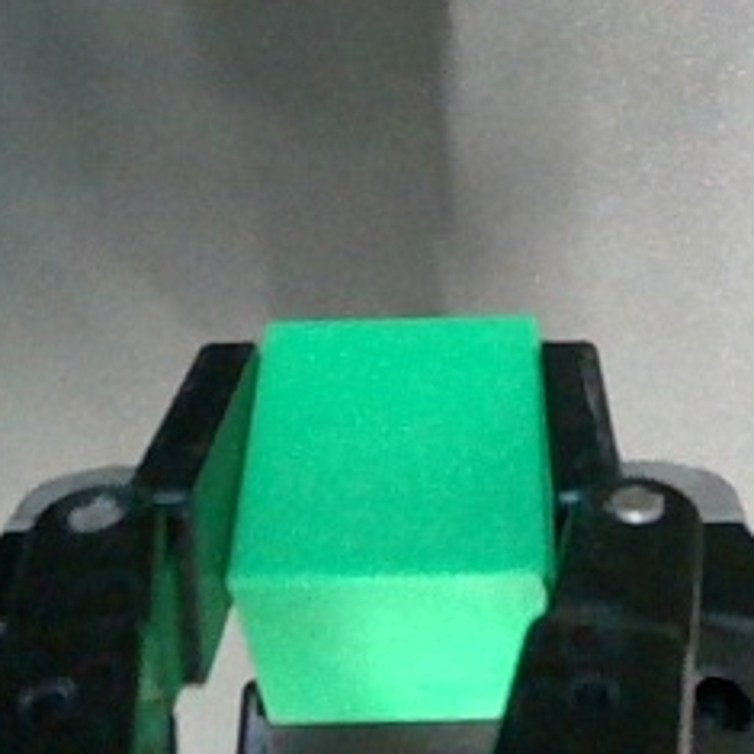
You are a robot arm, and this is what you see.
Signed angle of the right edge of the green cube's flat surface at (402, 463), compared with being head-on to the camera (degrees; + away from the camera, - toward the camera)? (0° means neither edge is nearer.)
-5
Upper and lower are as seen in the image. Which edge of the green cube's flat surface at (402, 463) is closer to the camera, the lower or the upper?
The lower edge
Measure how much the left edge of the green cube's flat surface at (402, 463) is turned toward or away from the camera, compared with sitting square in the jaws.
Away from the camera by 1°
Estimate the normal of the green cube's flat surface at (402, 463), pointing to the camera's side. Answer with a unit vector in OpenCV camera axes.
(-0.09, -0.56, -0.82)
